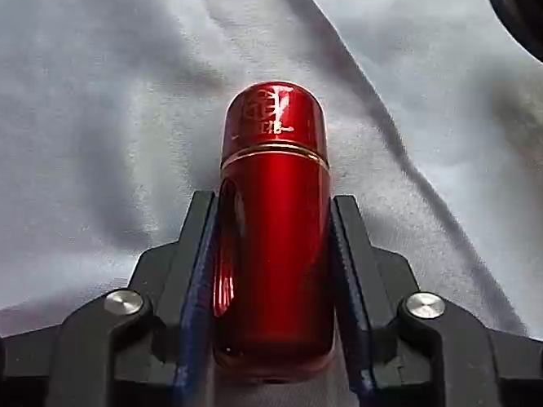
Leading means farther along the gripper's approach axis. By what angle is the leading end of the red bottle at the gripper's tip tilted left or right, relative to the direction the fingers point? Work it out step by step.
Ends: upper (272, 82); lower (276, 381)
Axis, lower to upper (right, down, forward): (-0.01, -0.91, 0.41)
Fingers: (-0.01, -0.50, 0.87)
Result: 0°.

